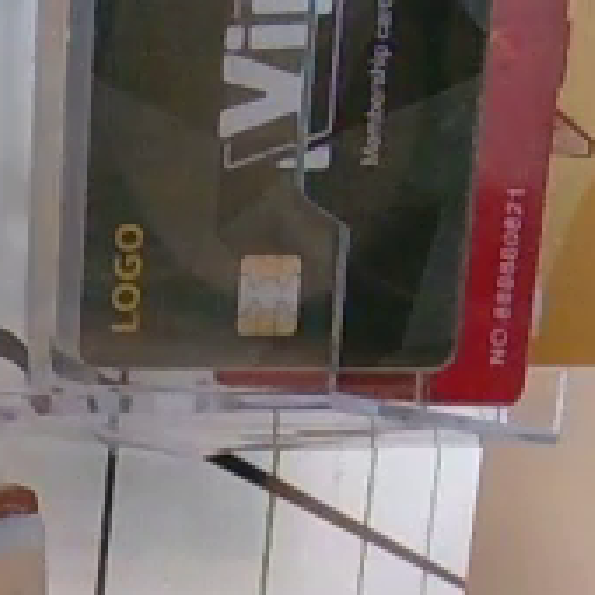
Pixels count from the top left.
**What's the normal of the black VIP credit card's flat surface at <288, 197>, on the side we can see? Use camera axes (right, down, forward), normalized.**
x=0.12, y=-0.15, z=-0.98

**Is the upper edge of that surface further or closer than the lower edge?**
further

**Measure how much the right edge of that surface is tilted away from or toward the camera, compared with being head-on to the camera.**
away from the camera by 7 degrees

